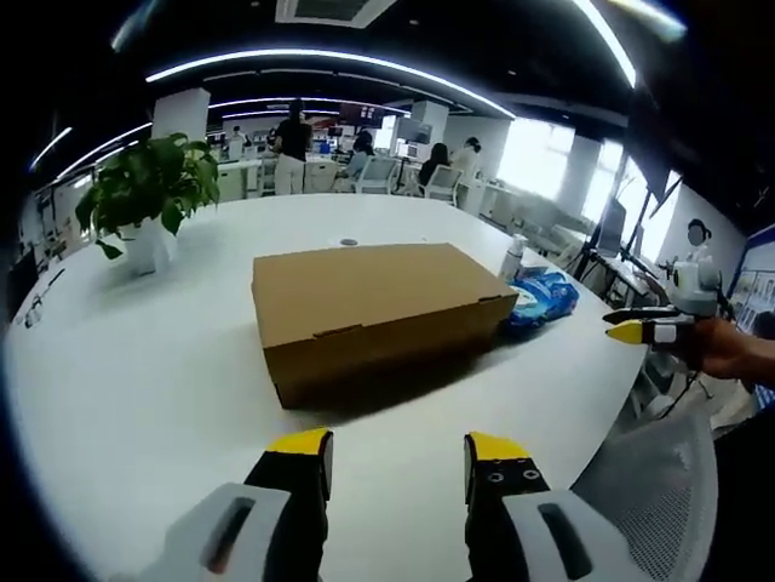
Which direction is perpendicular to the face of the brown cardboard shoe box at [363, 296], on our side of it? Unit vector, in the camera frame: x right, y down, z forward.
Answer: [0.14, -0.84, -0.52]
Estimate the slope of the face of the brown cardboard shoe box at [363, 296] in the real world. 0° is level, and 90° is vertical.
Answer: 0 deg.
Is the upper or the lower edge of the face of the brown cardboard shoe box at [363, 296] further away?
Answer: Upper.
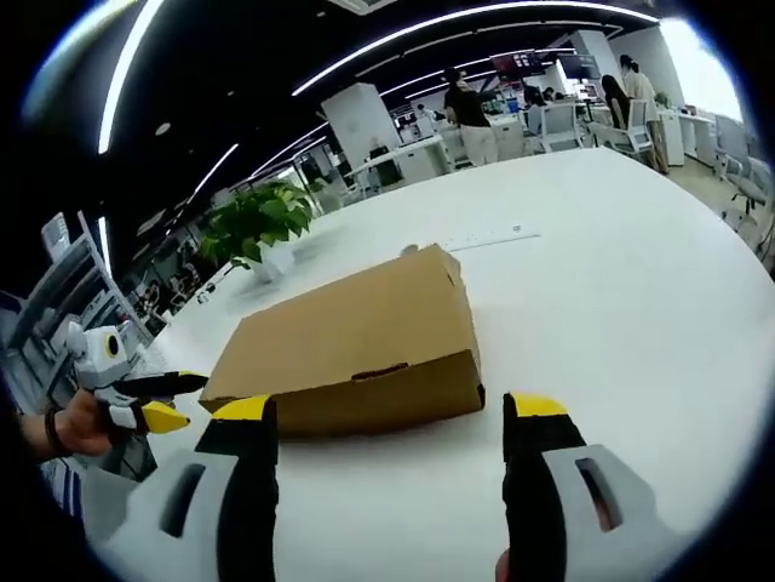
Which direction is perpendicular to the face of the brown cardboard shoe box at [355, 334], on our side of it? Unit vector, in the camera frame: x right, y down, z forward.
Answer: [-0.40, -0.76, -0.52]
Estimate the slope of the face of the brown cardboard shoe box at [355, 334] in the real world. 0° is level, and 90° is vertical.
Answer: 0 deg.
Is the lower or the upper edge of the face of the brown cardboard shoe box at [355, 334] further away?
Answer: Upper.
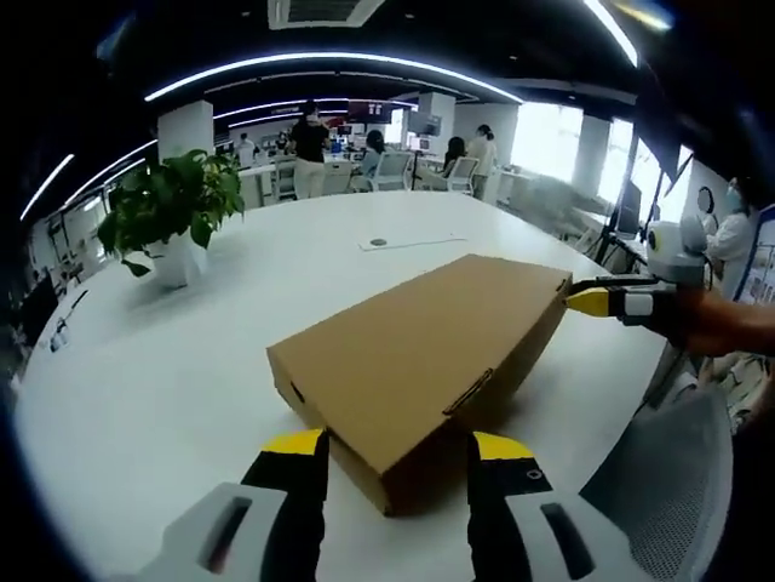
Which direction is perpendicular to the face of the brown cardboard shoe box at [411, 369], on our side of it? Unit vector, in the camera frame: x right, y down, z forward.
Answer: [-0.08, -0.90, -0.43]
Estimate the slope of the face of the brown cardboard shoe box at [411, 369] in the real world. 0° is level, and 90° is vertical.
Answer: 10 deg.
